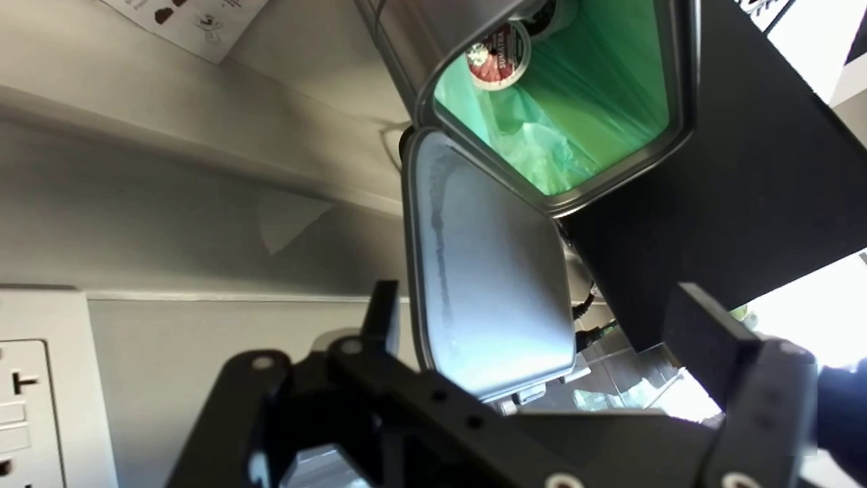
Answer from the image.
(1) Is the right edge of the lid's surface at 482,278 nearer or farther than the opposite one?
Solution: farther
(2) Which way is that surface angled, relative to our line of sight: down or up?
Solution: up
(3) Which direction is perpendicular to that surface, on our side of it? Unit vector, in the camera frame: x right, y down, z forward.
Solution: (0.87, -0.18, -0.45)
